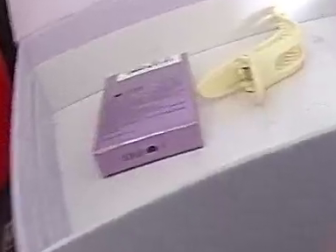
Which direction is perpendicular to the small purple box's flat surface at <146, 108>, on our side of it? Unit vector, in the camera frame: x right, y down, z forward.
(-0.25, -0.84, -0.49)

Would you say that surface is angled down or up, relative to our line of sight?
Up

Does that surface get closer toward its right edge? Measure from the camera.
Yes

